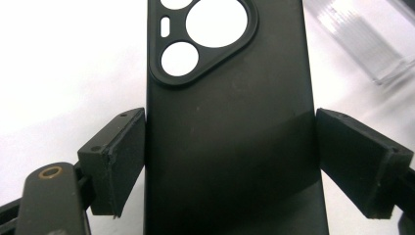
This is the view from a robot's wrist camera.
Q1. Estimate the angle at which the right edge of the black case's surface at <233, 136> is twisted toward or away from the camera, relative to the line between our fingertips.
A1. Toward by 3°

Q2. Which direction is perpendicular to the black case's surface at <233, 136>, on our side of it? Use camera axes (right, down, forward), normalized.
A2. (-0.06, -0.15, -0.99)

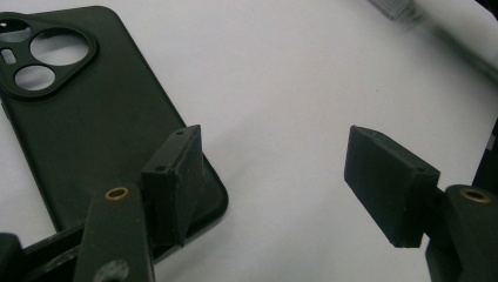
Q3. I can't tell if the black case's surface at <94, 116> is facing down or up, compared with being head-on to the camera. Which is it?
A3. Up

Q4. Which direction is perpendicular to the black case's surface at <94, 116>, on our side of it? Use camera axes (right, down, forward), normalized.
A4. (0.30, -0.44, -0.85)

